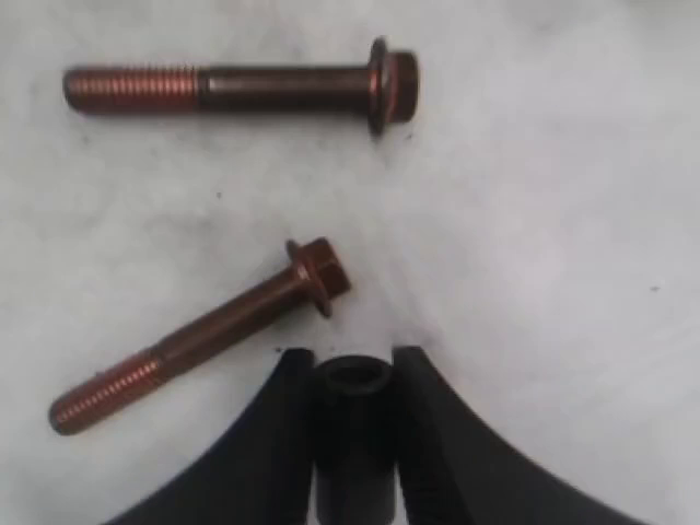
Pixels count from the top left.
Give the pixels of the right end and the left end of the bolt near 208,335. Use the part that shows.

339,260 and 51,425

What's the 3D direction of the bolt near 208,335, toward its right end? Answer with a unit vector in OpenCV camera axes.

[0.87, -0.50, 0.03]

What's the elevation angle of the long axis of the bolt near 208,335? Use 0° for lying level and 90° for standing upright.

2 deg

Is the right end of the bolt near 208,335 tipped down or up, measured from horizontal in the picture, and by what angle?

up by 30 deg

